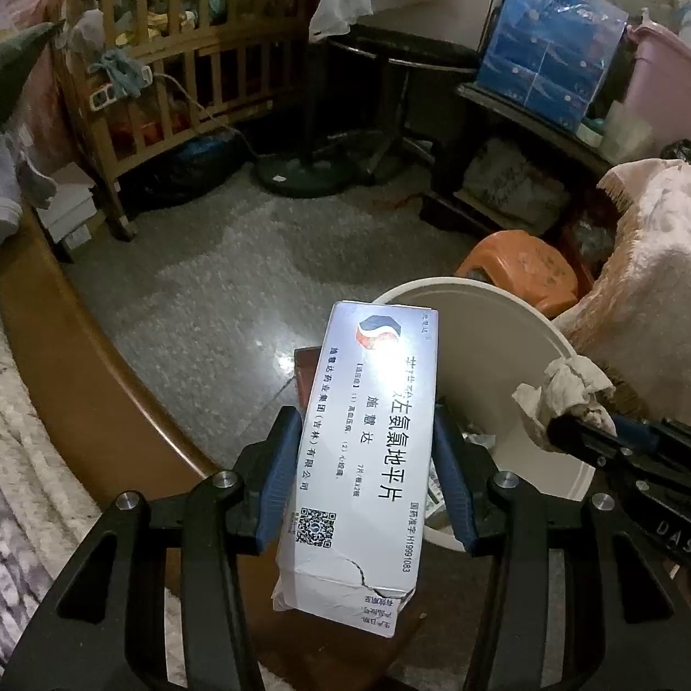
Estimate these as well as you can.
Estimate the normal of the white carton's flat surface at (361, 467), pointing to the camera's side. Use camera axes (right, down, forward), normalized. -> x=-0.16, y=-0.53, z=-0.84
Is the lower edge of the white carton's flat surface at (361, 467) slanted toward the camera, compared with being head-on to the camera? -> yep
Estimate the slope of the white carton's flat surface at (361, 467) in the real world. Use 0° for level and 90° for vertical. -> 15 degrees
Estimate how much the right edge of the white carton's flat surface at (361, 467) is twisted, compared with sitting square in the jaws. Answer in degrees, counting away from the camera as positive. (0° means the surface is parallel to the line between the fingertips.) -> -7
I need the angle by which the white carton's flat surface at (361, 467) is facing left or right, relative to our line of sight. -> 7 degrees left
